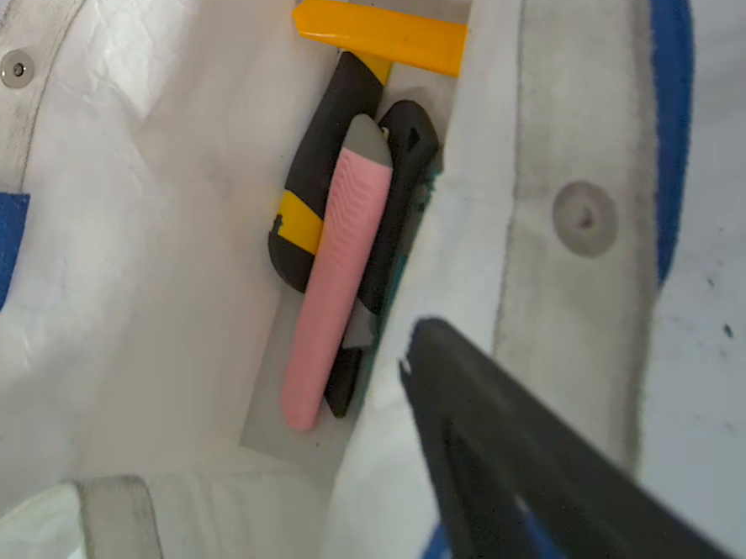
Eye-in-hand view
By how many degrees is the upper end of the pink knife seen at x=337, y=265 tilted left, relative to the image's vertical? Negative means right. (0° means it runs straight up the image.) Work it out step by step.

Ends: upper x=378, y=120; lower x=291, y=427
Result: -16

